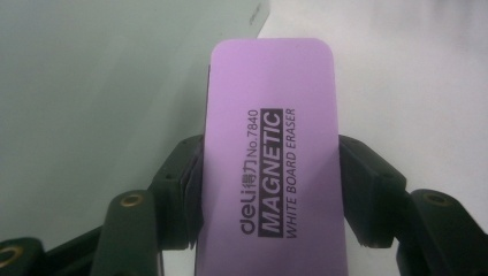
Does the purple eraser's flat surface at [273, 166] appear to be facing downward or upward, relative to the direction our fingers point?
Up
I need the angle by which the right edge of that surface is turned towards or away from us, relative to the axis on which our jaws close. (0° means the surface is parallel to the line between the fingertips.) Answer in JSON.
{"direction": "towards", "degrees": 2}
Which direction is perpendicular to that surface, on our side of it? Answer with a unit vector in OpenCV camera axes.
(-0.03, -0.19, -0.98)
